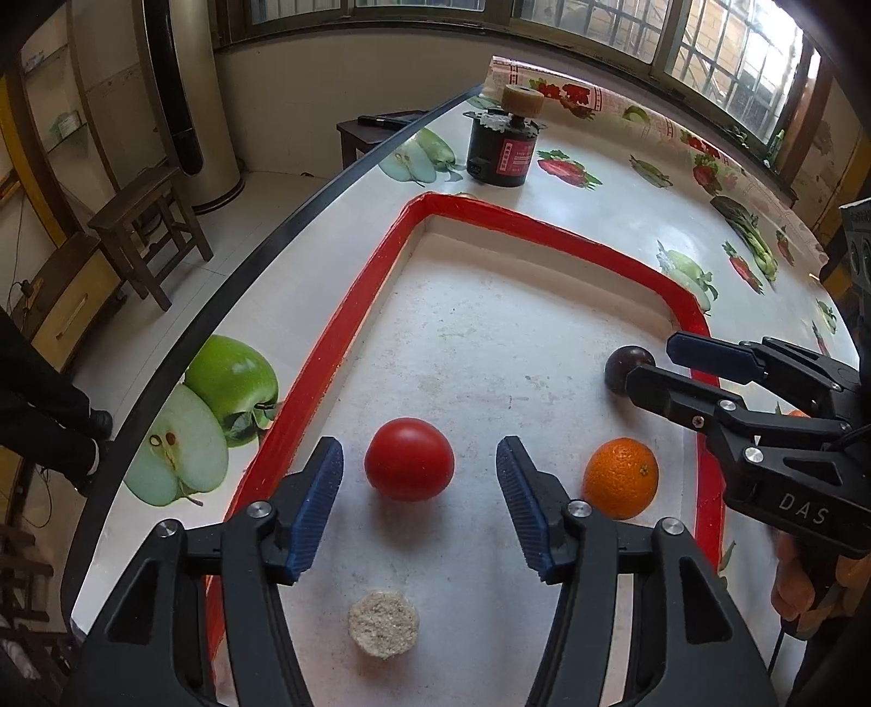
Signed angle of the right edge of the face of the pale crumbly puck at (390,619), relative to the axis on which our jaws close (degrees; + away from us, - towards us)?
1
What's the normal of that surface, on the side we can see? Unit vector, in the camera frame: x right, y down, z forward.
(0.07, -0.59, -0.80)
